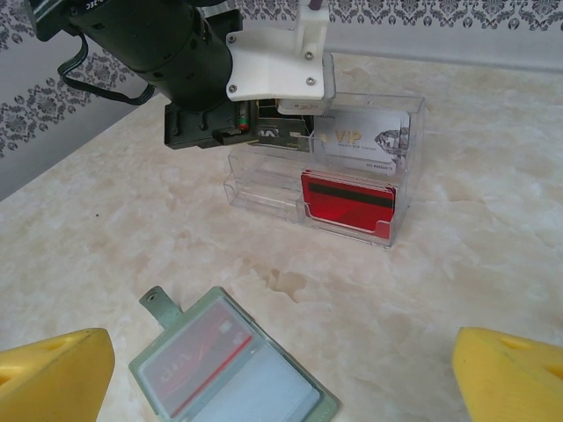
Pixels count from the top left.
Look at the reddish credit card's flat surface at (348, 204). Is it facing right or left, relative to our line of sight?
Left.
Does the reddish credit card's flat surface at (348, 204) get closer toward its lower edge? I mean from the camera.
No.
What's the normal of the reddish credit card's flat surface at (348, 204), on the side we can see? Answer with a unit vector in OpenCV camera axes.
x=-0.55, y=0.54, z=-0.64
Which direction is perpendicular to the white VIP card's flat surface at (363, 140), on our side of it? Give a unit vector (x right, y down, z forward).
x=-0.54, y=0.38, z=-0.75
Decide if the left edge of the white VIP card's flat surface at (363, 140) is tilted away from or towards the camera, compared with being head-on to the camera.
Away.
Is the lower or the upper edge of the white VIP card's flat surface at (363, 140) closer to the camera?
Upper.
